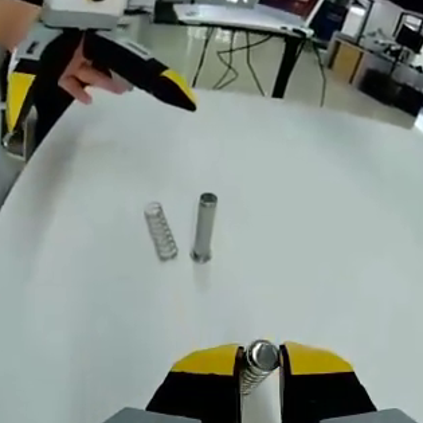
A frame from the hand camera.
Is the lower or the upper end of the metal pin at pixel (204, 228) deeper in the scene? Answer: The lower end.
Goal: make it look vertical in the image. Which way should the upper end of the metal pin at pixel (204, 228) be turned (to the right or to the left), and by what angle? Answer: Turn it 7° to the left.
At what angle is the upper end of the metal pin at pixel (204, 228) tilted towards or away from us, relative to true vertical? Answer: 2° towards us.
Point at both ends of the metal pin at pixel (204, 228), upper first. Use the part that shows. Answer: (208, 193) and (200, 263)
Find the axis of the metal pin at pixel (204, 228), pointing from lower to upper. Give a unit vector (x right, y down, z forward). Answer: x=0.11, y=-0.72, z=-0.69
